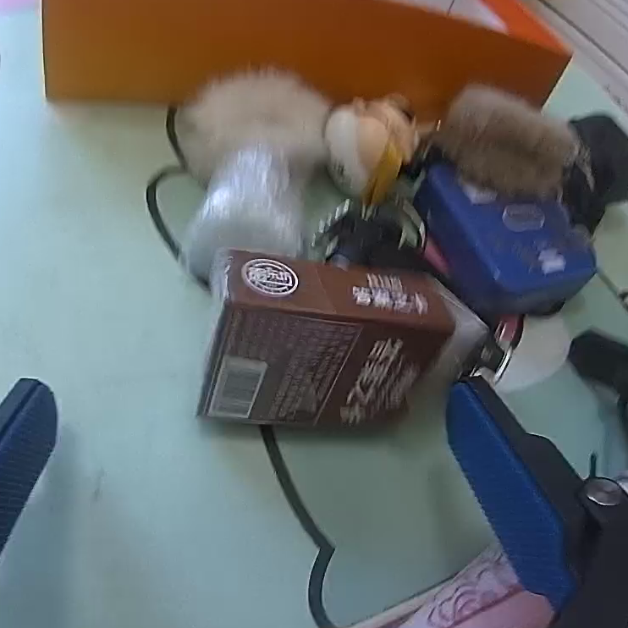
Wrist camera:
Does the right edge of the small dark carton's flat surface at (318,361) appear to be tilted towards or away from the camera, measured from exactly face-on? Away
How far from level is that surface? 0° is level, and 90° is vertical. 75°
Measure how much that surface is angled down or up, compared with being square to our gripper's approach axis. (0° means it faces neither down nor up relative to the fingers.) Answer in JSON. {"direction": "down", "degrees": 18}
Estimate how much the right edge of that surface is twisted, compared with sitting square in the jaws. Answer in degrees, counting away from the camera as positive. 3
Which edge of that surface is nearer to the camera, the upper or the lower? Upper
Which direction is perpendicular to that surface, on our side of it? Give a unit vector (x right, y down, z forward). [0.16, 0.66, -0.74]
